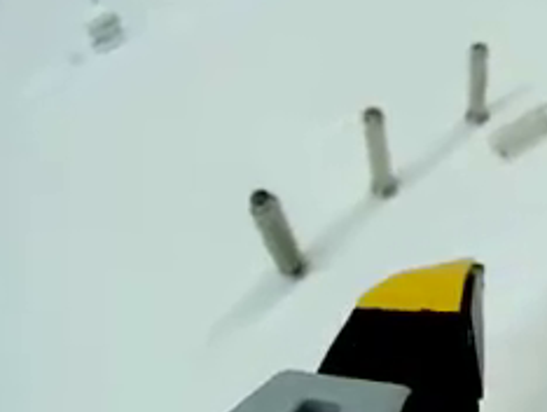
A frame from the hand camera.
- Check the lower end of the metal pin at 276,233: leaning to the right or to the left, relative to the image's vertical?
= right
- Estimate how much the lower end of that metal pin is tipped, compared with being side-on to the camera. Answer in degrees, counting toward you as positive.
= -50
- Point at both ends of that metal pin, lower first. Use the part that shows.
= 297,276 and 257,190
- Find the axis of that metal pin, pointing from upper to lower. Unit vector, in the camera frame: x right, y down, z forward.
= (0.25, 0.64, 0.72)
